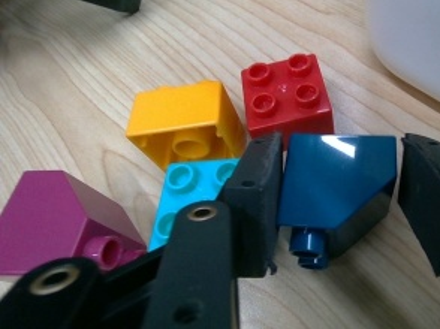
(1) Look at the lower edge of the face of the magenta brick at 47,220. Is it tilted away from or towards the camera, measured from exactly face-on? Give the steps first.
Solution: Normal (right, down, forward): (-0.34, -0.48, -0.81)
Result: Towards.
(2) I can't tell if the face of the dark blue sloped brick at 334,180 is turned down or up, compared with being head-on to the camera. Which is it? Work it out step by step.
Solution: Normal (right, down, forward): (-0.28, -0.47, -0.84)
Result: Up.
